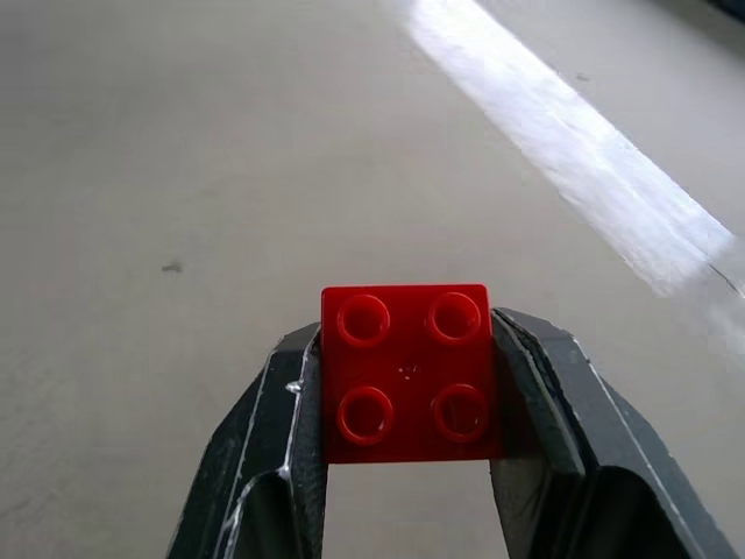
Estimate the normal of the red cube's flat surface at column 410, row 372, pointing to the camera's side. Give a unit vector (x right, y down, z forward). x=-0.03, y=-0.28, z=-0.96
